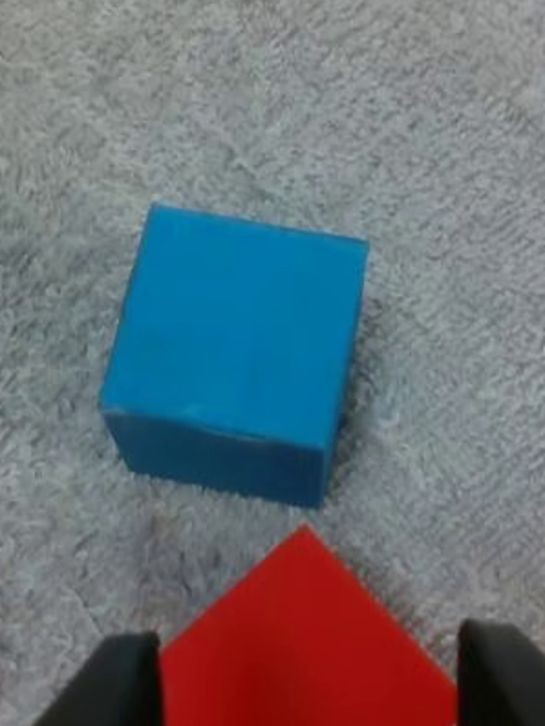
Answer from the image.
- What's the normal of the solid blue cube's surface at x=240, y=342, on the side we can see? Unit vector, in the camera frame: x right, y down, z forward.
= (0.00, -0.35, -0.94)
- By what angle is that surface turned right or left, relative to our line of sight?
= 1° left.
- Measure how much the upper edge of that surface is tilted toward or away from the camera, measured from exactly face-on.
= 21° away from the camera.
